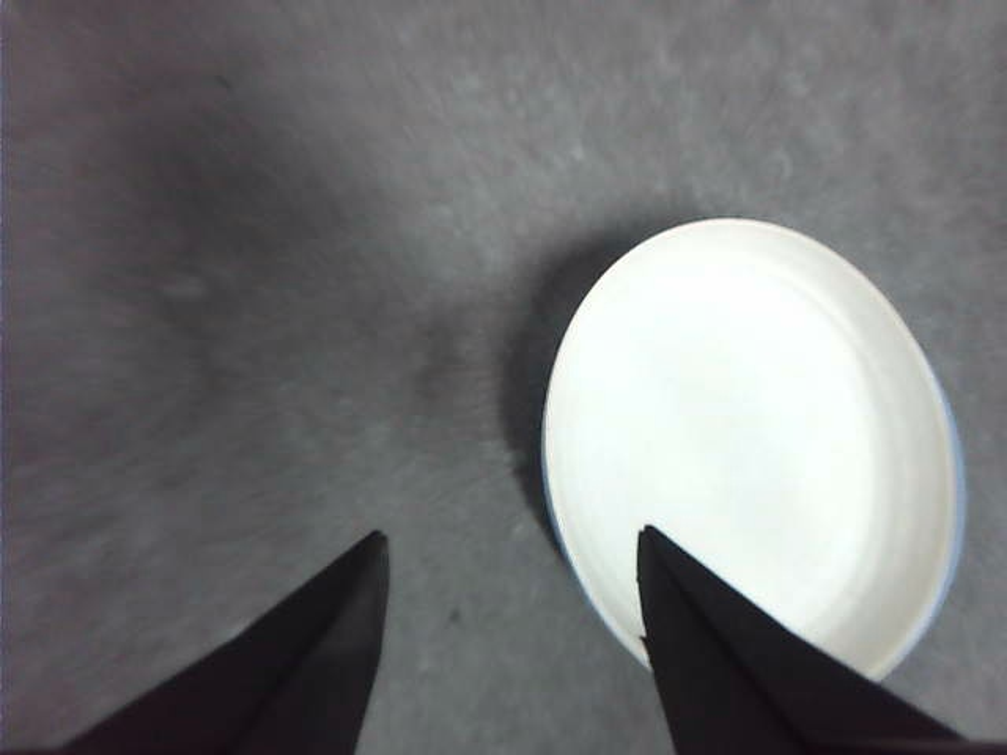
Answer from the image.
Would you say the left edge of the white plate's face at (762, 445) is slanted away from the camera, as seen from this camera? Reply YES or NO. NO
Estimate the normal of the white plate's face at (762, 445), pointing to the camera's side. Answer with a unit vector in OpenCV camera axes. [0.24, -0.17, -0.96]
